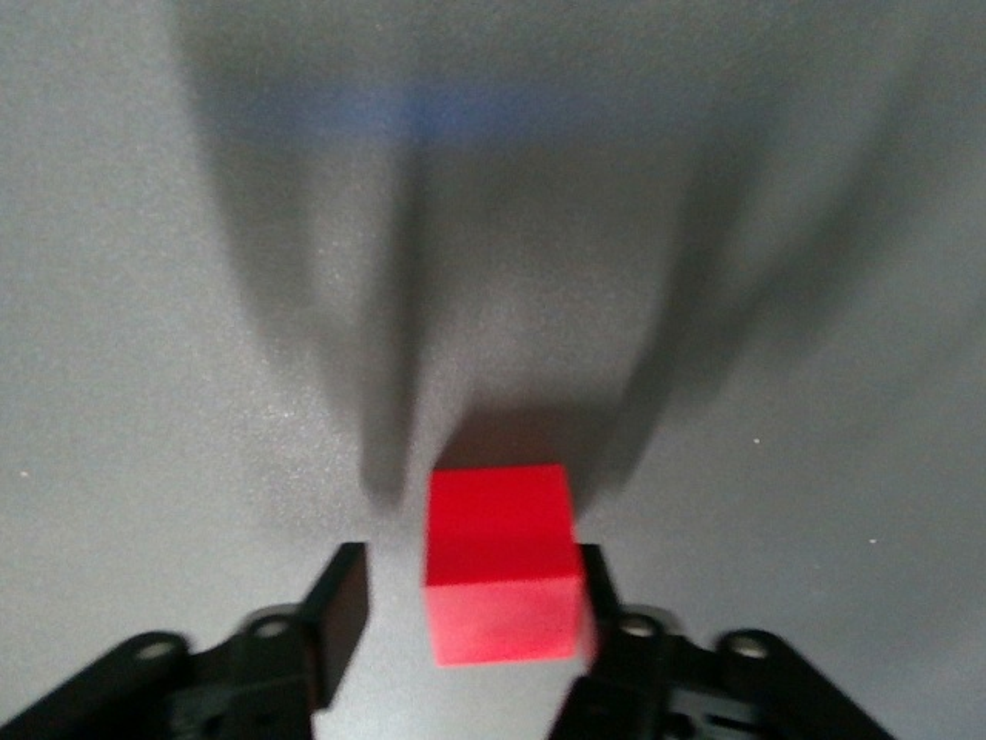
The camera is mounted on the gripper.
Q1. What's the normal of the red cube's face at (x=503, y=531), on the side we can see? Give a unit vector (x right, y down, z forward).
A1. (-0.01, -0.82, -0.57)

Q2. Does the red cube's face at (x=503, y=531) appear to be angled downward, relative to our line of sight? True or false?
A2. false

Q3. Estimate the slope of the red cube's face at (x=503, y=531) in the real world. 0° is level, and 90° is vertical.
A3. 89°

